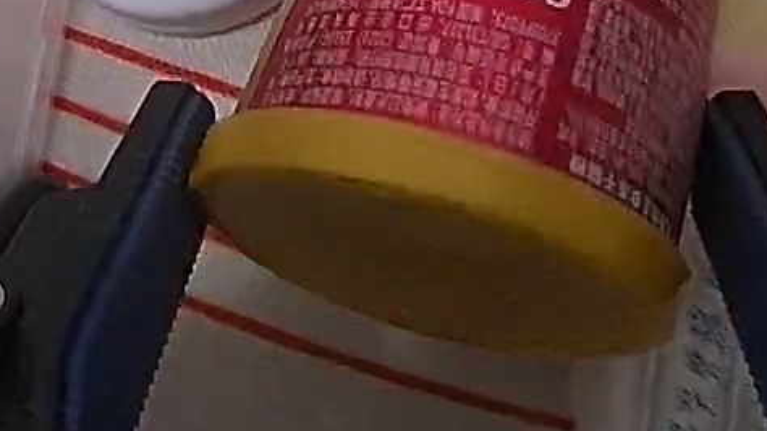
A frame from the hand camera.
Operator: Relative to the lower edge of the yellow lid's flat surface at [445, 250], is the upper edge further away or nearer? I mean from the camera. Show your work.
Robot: Normal (right, down, forward): [-0.30, 0.89, -0.35]
Result: nearer
